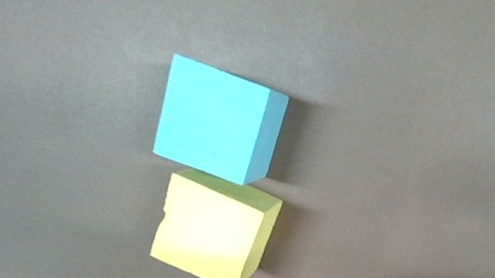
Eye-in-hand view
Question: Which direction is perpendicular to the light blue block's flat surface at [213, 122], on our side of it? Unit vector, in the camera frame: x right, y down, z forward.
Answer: (-0.25, 0.03, -0.97)

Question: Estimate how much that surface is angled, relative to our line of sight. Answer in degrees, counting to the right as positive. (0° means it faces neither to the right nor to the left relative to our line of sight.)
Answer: -18

